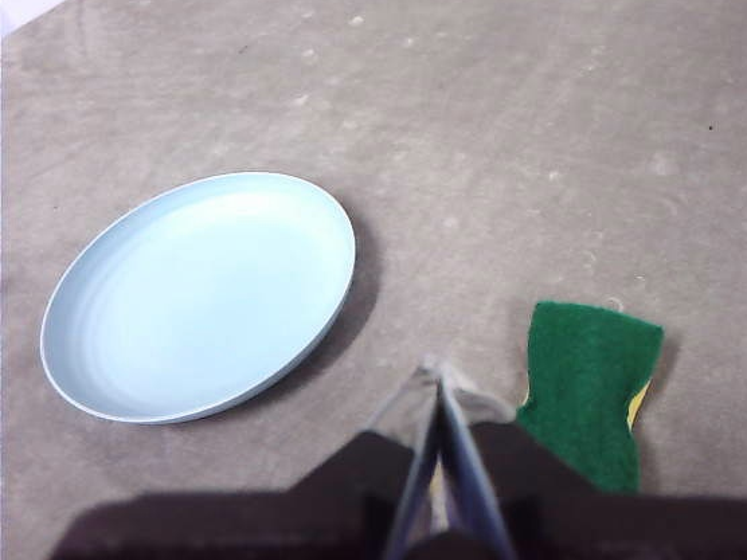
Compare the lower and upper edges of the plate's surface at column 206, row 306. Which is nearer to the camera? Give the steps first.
Normal (right, down, forward): [-0.22, -0.62, -0.75]
Result: lower
